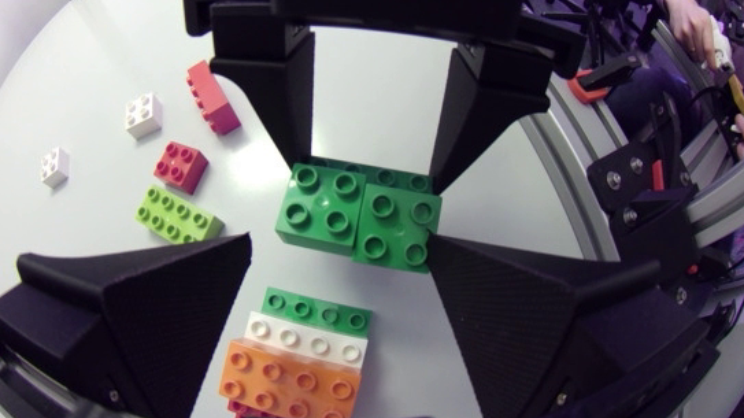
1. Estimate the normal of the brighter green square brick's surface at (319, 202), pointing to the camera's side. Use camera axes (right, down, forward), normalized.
(0.07, -0.34, -0.94)
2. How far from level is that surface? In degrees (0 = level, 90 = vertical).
2 degrees
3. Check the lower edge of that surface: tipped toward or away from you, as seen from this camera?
Toward
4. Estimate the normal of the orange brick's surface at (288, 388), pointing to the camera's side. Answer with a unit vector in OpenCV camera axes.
(0.05, -0.34, -0.94)
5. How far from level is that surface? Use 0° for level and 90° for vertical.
1 degree
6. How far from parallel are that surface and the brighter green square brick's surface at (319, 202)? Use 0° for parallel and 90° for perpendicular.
1 degree
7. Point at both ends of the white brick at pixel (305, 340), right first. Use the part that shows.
(364, 353) and (246, 323)
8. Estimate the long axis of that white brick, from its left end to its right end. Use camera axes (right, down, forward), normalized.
(0.98, 0.18, -0.01)
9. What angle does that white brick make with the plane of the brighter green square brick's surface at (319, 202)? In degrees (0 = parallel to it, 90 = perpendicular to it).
1 degree
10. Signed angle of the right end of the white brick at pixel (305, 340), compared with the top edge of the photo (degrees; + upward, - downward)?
-14
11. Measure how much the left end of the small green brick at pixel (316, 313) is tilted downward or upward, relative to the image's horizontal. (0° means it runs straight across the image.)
14 degrees up
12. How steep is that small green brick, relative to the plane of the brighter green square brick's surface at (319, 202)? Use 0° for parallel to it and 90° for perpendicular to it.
1 degree
